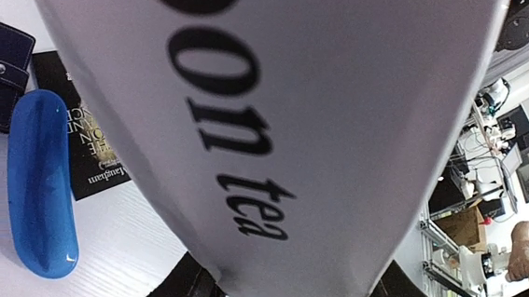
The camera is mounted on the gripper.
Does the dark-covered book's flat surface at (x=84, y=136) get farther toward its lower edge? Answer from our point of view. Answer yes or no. No.
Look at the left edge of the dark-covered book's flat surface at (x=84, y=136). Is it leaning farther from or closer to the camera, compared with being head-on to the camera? Closer to the camera.
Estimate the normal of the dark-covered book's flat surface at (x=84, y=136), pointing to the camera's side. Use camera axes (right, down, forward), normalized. x=0.67, y=-0.33, z=-0.66
